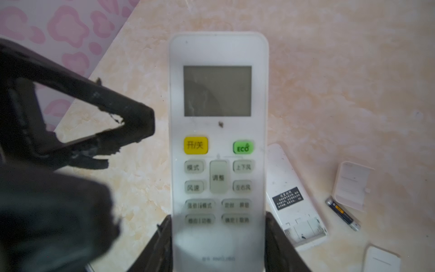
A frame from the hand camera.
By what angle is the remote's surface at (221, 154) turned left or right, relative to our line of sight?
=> Right by 2 degrees
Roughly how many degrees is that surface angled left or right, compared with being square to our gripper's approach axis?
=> Left by 1 degree
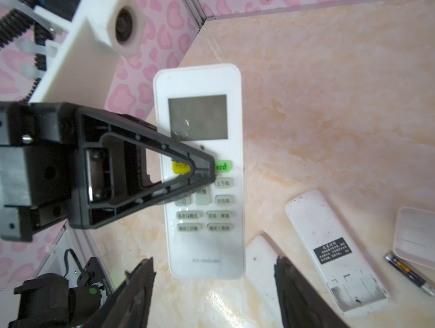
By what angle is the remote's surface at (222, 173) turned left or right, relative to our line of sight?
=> Left by 4 degrees
